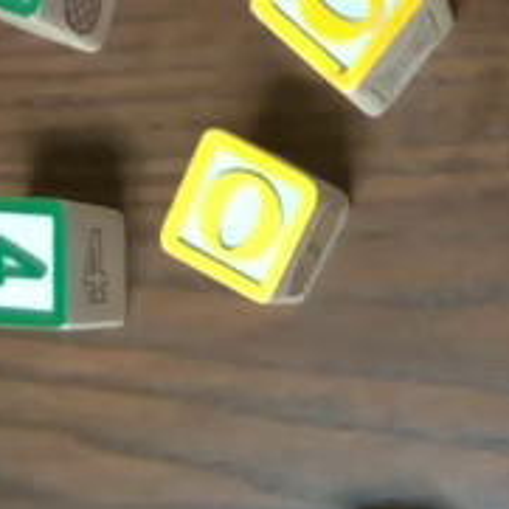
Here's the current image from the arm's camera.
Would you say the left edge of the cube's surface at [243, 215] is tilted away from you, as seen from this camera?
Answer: yes
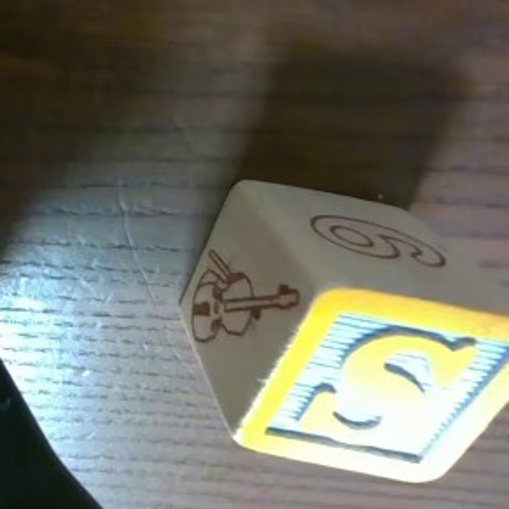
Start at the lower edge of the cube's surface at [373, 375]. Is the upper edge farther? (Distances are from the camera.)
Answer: no
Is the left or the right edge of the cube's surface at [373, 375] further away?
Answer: the right edge
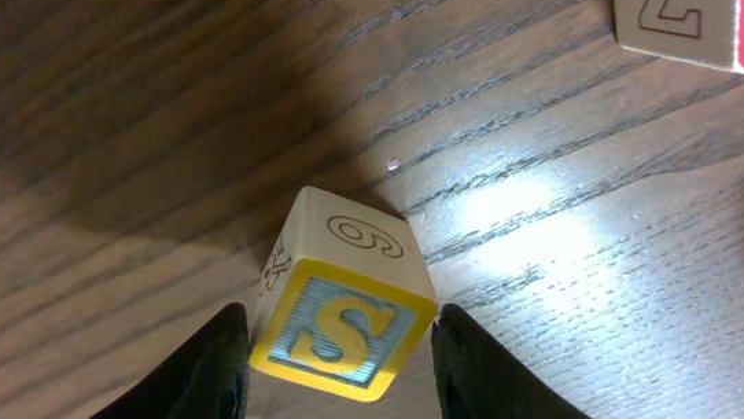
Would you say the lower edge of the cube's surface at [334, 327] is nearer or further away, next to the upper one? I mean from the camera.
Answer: further away
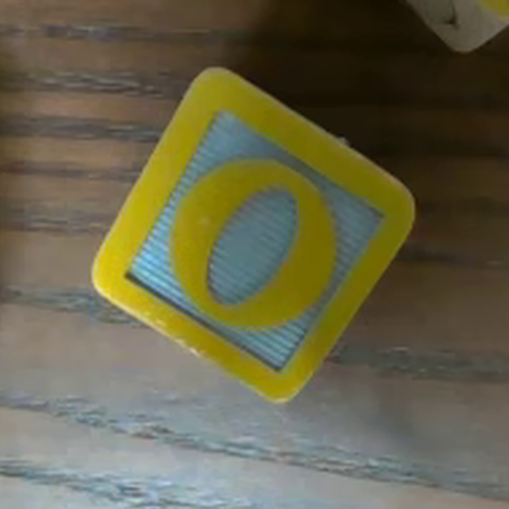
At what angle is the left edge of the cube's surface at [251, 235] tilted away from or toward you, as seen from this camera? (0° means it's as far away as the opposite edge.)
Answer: away from me by 4°
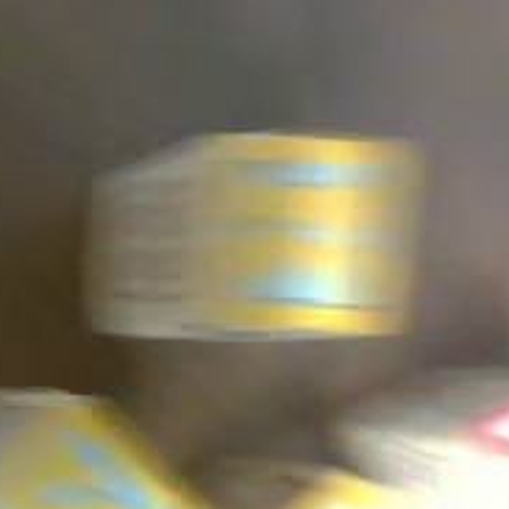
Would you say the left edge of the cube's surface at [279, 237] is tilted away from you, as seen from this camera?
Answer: no
